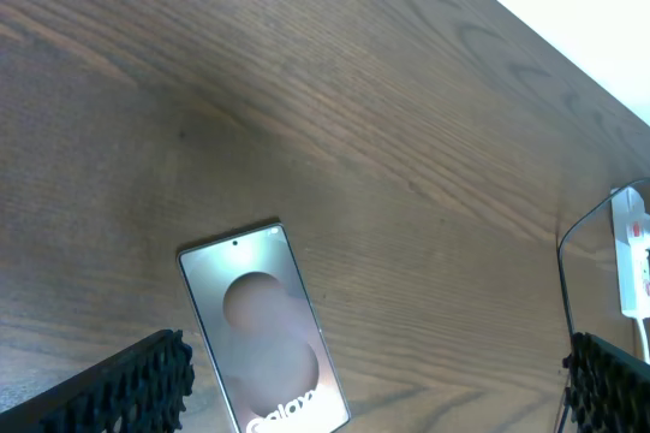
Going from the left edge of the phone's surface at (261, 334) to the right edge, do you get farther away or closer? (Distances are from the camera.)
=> farther away
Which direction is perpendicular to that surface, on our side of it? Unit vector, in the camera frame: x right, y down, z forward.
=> (0.39, -0.18, -0.90)
